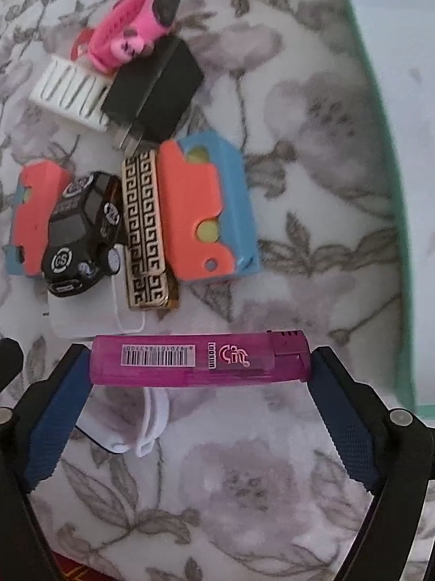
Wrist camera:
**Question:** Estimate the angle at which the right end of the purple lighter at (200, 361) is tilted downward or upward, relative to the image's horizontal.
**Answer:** upward by 1 degree

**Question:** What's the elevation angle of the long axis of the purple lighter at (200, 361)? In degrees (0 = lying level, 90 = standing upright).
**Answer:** 17 degrees

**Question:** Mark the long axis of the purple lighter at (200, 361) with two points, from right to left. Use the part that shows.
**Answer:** (311, 355) and (89, 359)

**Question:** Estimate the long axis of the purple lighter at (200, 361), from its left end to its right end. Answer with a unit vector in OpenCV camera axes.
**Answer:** (1.00, -0.03, 0.04)

